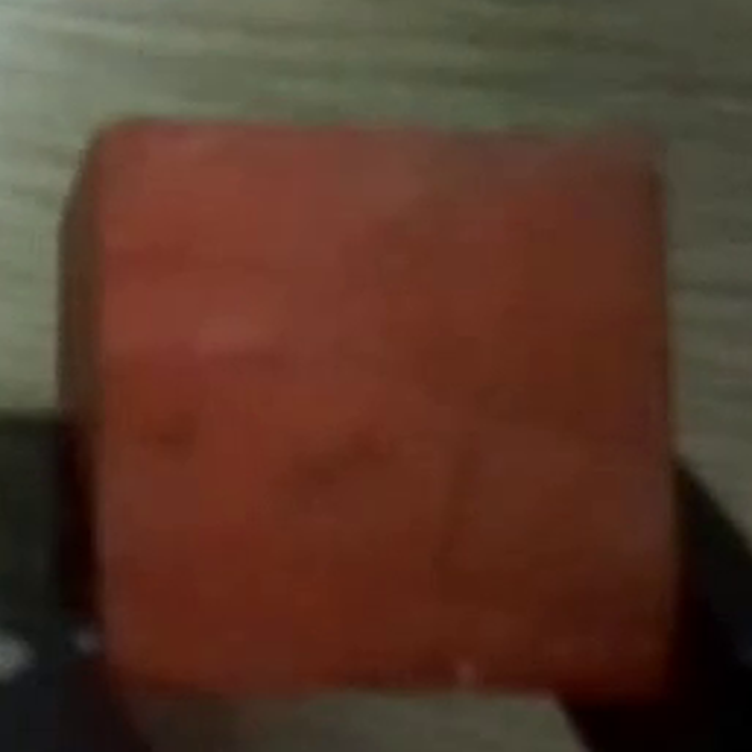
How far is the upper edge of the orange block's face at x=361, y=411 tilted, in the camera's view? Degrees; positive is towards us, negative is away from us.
-13
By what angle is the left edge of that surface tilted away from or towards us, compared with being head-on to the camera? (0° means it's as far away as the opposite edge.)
Towards by 12°.
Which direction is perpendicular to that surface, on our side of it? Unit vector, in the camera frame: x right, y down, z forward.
[0.22, -0.23, -0.95]
